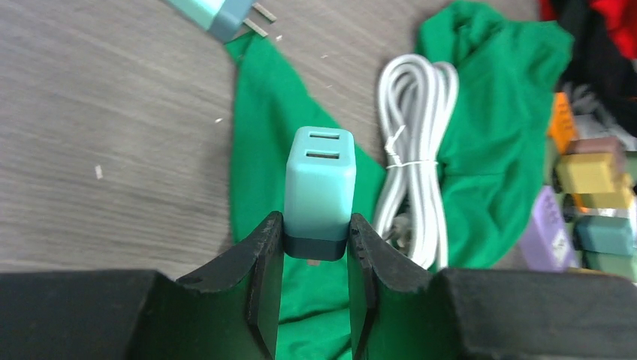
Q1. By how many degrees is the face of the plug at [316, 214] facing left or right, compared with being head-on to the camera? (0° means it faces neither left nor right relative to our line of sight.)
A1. 4 deg left

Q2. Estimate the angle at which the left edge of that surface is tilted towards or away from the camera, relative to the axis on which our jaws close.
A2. 3 deg away from the camera

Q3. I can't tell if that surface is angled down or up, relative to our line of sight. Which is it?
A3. Down

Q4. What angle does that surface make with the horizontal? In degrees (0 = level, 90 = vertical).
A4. 46 deg

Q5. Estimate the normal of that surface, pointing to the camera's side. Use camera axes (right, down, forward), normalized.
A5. x=-0.05, y=0.51, z=-0.86

